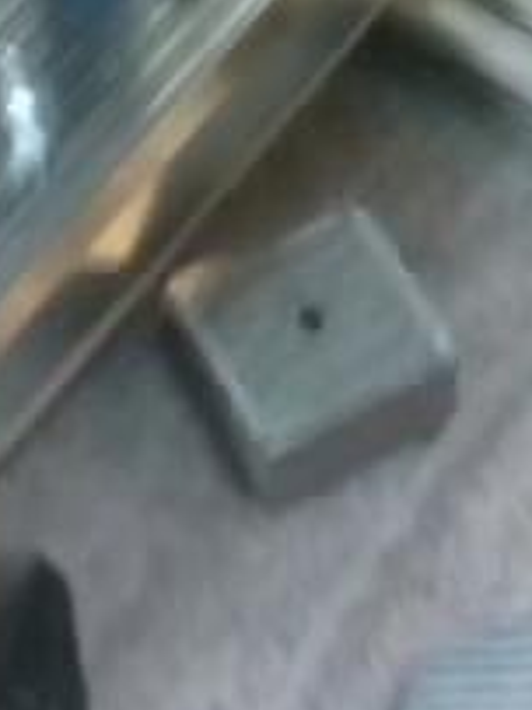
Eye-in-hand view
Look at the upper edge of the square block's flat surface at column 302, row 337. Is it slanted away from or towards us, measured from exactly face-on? away
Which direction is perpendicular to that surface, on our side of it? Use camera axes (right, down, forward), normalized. x=-0.06, y=-0.44, z=-0.90
